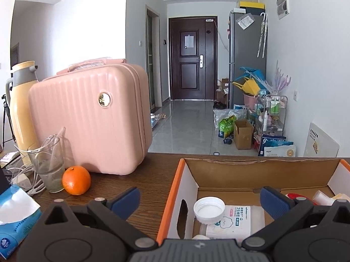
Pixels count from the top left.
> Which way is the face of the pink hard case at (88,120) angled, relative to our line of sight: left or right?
Left
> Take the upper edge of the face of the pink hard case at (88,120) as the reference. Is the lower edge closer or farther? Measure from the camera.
Farther
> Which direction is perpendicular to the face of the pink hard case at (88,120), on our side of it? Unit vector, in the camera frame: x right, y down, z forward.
[-0.15, 0.37, -0.92]
